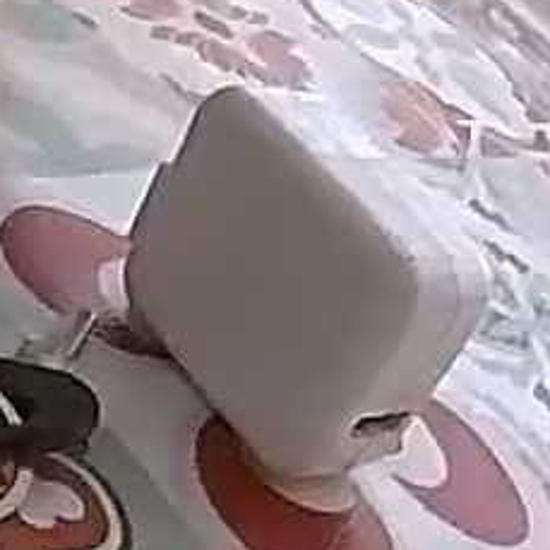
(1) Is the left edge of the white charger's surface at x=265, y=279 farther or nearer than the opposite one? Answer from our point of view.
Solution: Farther.
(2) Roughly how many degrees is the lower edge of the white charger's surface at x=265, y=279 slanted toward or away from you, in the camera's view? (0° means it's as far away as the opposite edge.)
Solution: Away from me by 7 degrees.
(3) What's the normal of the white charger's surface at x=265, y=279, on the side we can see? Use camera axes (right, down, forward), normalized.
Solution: [-0.58, 0.09, -0.81]
